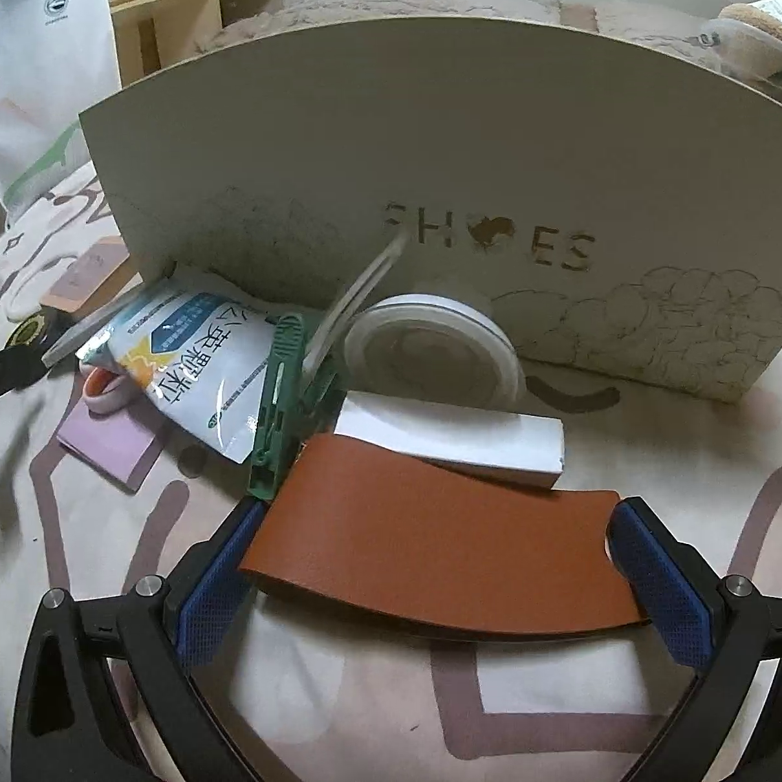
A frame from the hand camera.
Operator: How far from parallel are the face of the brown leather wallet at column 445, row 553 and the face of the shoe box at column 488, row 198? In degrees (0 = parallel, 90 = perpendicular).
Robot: 83 degrees
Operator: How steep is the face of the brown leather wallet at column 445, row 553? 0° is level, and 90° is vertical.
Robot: 14 degrees
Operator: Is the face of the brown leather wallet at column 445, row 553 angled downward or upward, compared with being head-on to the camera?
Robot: Up
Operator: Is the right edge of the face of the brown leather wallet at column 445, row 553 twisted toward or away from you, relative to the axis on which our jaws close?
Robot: Away
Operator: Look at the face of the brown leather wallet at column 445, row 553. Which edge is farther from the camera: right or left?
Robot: Right
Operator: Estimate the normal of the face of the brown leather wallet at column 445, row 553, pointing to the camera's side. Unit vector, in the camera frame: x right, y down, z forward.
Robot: x=0.18, y=-0.65, z=-0.74
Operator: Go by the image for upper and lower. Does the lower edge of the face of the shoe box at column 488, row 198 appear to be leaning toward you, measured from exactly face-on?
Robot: No
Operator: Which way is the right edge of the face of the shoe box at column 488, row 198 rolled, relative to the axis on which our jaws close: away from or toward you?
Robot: Toward
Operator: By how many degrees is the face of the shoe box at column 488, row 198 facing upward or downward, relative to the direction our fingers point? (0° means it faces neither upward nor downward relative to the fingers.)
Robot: Down by 36 degrees
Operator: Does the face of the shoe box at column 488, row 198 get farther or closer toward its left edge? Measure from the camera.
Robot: Farther
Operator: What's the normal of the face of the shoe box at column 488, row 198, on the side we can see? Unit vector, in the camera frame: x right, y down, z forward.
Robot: x=-0.30, y=0.77, z=-0.57
